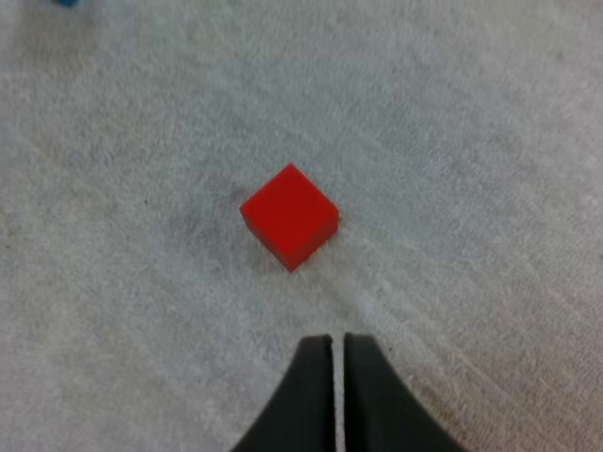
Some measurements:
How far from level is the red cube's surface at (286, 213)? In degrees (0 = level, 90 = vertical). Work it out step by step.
Normal (right, down, forward): [-0.01, -0.28, -0.96]
Up: [-0.04, -0.32, -0.95]
Result: 3°
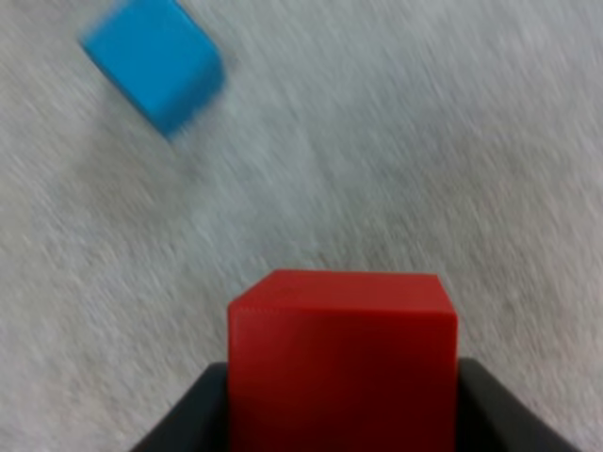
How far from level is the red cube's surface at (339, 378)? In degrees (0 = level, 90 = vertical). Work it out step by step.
Normal (right, down, forward): [-0.07, 0.16, -0.98]
Up: [0.04, -0.01, -1.00]
Result: 12°
